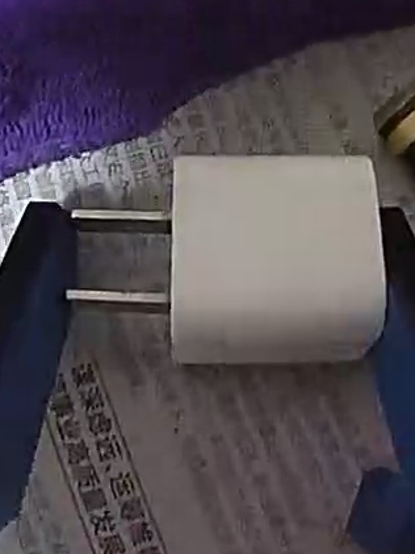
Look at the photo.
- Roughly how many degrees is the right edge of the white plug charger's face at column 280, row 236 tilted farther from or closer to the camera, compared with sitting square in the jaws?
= 1° closer to the camera
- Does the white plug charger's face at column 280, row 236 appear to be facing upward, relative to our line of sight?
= Yes
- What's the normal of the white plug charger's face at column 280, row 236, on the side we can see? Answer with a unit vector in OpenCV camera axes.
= x=-0.02, y=-0.14, z=-0.99
